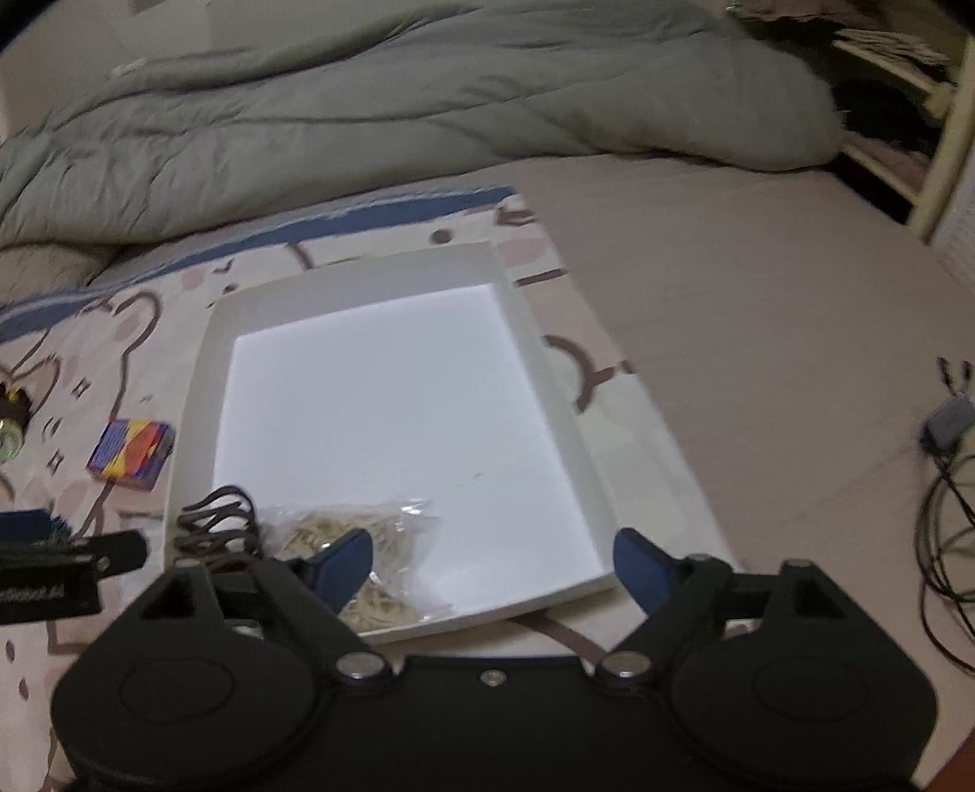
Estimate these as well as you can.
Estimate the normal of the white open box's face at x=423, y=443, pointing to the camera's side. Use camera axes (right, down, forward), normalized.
[-0.01, -0.64, -0.77]
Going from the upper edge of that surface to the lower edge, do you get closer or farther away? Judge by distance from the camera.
closer
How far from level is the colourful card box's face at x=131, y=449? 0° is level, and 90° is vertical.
2°
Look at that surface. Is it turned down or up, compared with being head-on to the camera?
up
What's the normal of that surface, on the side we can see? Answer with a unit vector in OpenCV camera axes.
[0.00, -0.65, -0.76]
